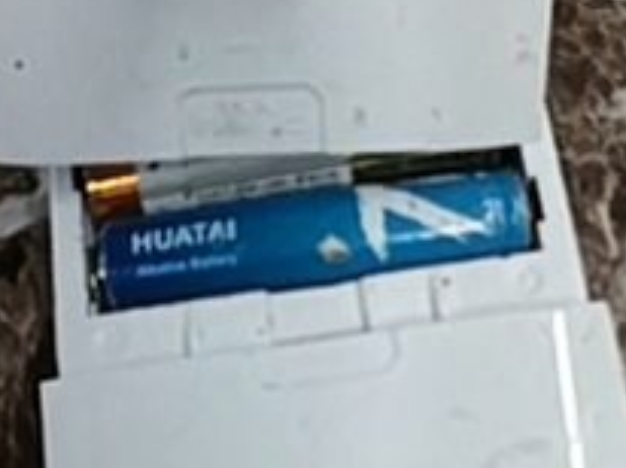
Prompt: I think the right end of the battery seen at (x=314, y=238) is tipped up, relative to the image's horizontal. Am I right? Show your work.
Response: Ends: right (x=532, y=206); left (x=97, y=272)
Result: Yes.

